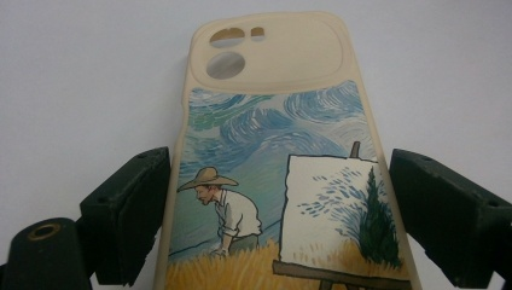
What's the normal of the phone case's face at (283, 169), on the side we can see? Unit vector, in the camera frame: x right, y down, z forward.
[-0.02, -0.51, -0.86]
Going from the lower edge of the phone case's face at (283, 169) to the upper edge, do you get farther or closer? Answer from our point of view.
farther
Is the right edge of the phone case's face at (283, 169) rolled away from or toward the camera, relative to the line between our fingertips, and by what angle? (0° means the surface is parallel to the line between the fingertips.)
toward the camera by 1°
